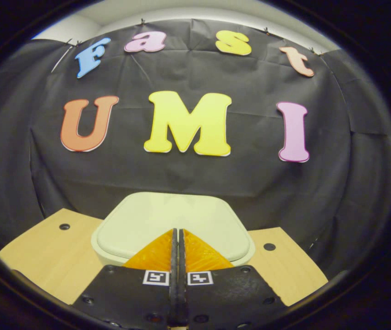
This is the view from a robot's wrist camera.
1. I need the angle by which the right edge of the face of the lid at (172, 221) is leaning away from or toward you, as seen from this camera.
away from me by 4°
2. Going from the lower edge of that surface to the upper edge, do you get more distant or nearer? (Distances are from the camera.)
more distant
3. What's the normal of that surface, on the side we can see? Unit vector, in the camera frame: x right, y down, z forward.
x=0.08, y=-0.98, z=-0.18
